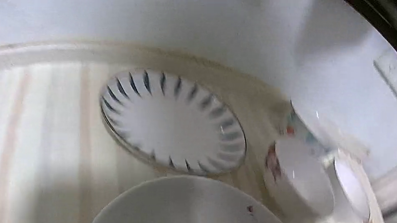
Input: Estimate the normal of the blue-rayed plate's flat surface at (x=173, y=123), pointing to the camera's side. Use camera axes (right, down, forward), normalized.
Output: (0.43, -0.73, -0.52)
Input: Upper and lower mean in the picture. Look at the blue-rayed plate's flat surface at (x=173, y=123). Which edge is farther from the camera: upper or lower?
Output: Upper
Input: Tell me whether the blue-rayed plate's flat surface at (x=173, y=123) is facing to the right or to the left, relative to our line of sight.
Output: Right
